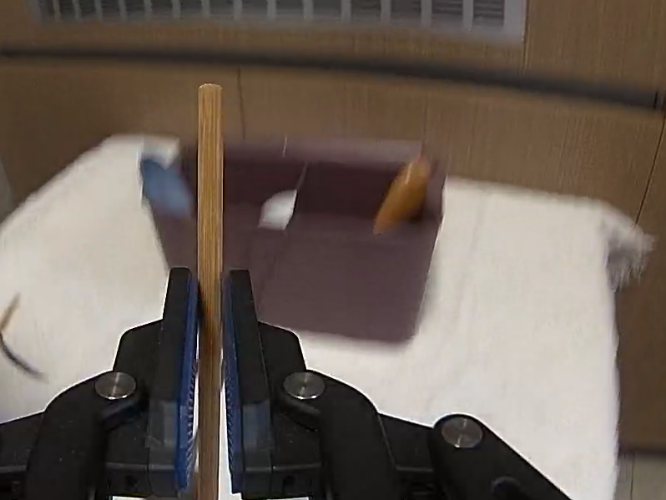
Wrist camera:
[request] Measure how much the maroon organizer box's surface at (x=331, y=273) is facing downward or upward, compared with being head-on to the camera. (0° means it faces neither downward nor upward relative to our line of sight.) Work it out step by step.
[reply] Normal (right, down, forward): (-0.17, 0.65, -0.74)
Result: down by 44 degrees
